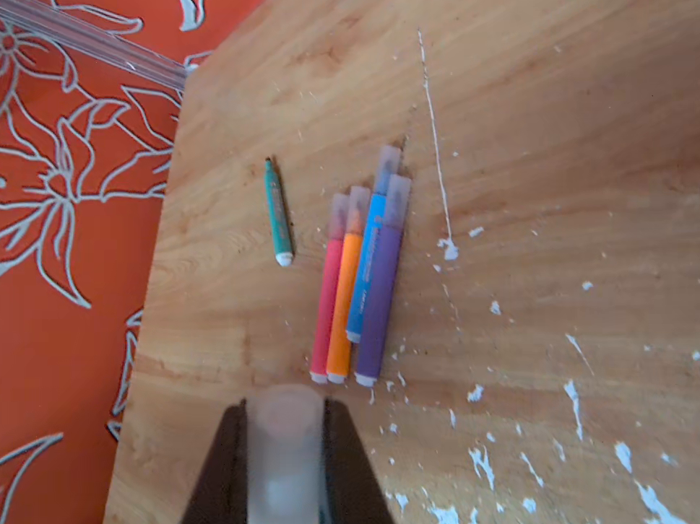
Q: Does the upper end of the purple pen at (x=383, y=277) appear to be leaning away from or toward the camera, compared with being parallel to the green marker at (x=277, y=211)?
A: Toward
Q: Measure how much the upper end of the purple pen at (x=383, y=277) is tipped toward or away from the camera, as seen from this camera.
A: Away by 1 degree
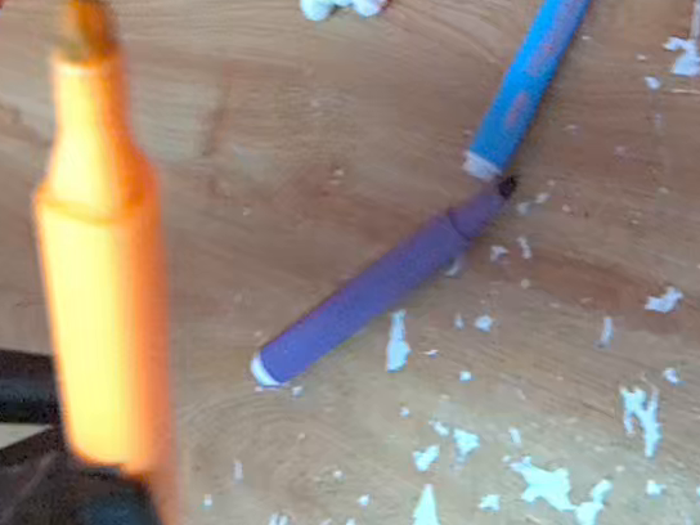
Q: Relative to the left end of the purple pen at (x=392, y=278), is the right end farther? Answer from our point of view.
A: No
